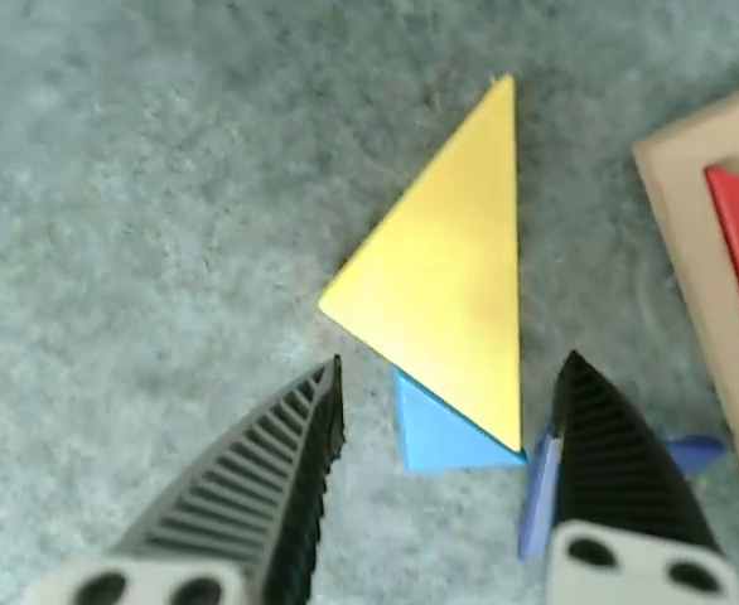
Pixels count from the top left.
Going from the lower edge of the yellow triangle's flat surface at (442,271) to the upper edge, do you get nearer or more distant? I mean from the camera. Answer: Nearer.
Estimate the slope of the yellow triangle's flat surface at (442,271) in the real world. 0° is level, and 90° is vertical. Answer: 2 degrees.
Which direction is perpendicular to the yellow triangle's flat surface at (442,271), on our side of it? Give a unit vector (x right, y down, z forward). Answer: (-0.09, 0.35, -0.93)
